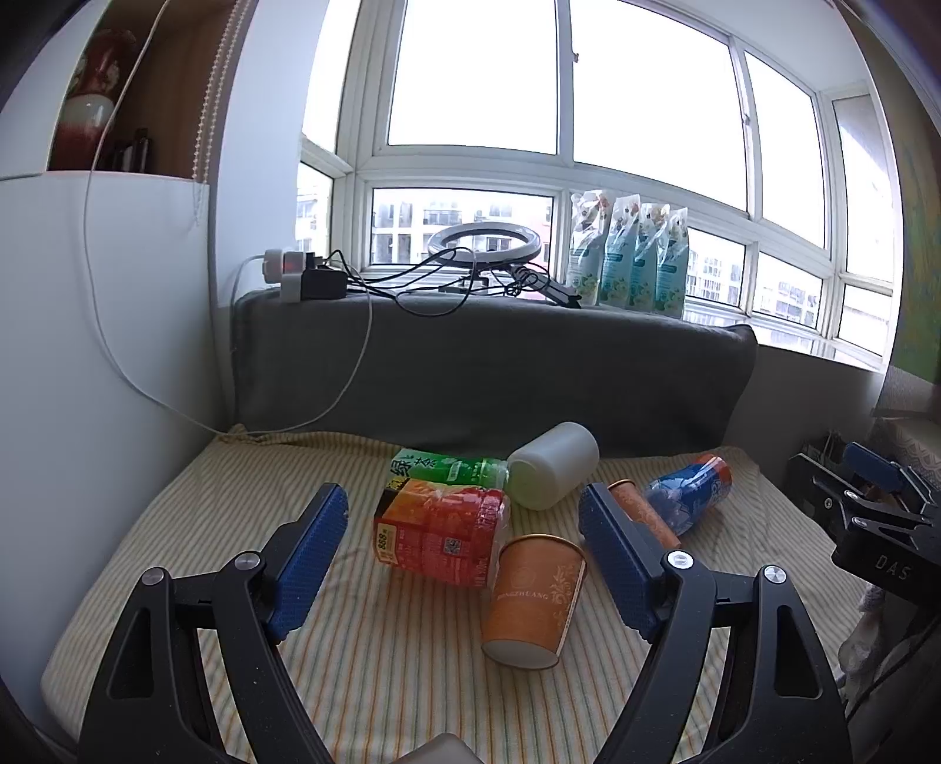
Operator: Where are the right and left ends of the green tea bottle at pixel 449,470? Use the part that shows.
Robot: 508,477 and 390,461
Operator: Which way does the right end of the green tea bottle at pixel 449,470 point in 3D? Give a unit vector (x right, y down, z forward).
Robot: x=0.96, y=0.06, z=-0.26
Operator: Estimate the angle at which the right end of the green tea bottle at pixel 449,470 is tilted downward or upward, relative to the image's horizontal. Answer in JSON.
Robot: {"direction": "down", "degrees": 8}
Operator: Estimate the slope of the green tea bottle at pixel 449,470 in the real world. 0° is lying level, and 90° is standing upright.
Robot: 5°
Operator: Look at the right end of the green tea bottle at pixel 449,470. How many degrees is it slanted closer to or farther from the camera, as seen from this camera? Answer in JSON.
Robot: {"direction": "closer", "degrees": 18}
